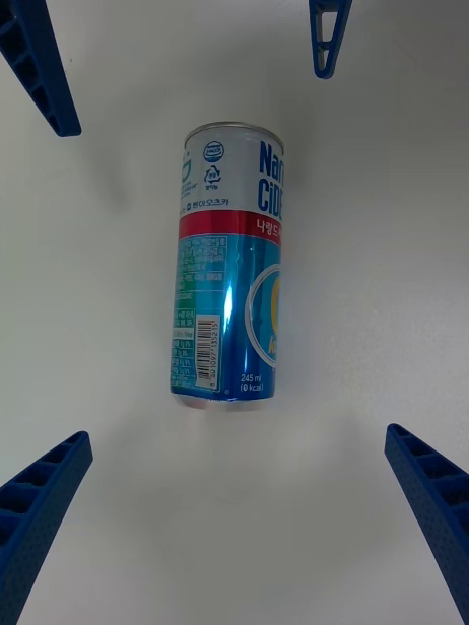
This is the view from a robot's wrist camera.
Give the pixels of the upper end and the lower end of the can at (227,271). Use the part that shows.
(239,122) and (216,408)
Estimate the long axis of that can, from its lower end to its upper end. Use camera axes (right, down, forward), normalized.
(0.08, -0.99, 0.07)
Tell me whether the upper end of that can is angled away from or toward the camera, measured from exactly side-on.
Away.
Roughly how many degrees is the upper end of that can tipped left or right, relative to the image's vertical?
5 deg right.
